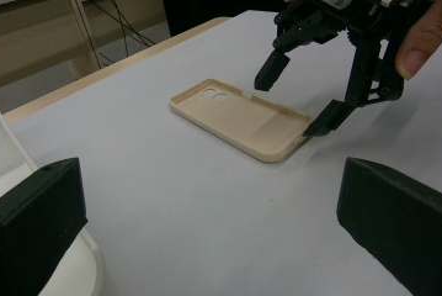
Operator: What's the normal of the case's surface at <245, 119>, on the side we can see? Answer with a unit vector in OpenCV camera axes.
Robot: (-0.07, -0.75, -0.66)
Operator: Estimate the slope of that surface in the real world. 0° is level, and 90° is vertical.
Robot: 1°.
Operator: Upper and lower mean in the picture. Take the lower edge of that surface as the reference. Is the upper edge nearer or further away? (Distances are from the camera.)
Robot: Further away.
